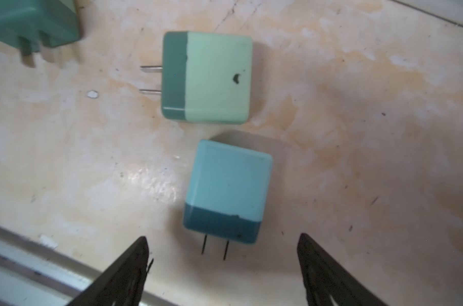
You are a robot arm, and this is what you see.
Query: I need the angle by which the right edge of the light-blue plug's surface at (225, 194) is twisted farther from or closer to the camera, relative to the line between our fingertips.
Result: closer to the camera by 4°
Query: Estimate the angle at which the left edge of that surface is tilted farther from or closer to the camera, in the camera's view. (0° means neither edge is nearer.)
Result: farther from the camera by 2°
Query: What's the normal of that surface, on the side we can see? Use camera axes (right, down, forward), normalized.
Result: x=0.00, y=0.06, z=-1.00
